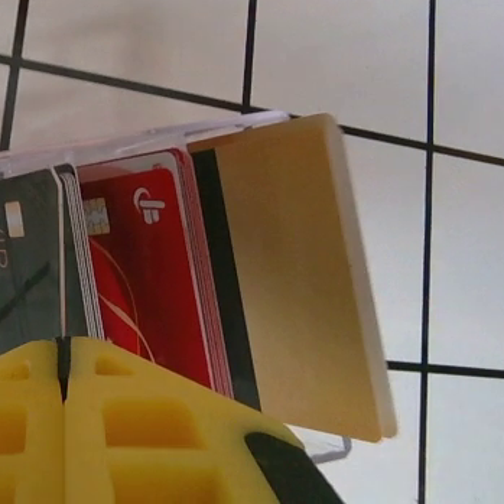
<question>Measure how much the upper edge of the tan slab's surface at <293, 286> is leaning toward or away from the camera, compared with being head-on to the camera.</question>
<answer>14° toward the camera.</answer>
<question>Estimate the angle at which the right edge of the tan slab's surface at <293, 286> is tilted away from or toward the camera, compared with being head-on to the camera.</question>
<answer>20° toward the camera.</answer>
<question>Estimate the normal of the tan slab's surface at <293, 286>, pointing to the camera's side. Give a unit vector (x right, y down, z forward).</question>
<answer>x=-0.38, y=0.18, z=-0.90</answer>
